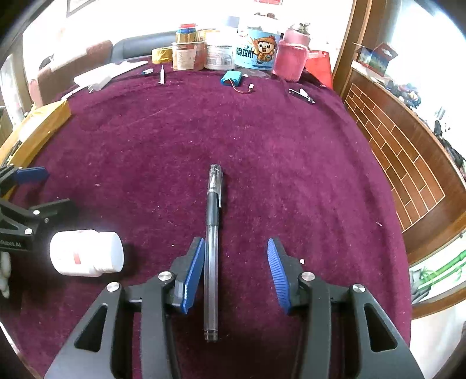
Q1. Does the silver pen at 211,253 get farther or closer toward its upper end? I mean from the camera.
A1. Farther

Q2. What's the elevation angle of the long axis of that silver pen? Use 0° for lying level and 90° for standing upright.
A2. 2 degrees

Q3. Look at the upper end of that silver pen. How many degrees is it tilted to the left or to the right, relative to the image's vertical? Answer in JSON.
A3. {"direction": "right", "degrees": 2}

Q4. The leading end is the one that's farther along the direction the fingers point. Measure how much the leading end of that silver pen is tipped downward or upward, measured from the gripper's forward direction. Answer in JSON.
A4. {"direction": "up", "degrees": 43}

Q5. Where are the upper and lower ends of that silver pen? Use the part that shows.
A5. 216,164 and 210,341

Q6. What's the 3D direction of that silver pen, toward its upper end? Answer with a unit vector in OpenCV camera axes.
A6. (0.00, -0.82, 0.57)

